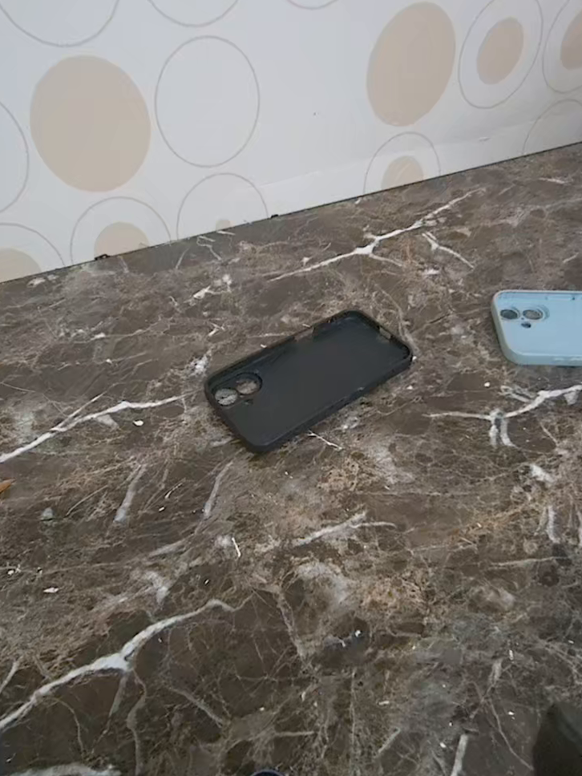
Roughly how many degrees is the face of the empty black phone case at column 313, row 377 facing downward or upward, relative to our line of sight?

48° upward

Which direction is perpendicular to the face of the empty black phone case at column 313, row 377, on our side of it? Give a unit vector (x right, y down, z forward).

[0.00, -0.73, -0.68]

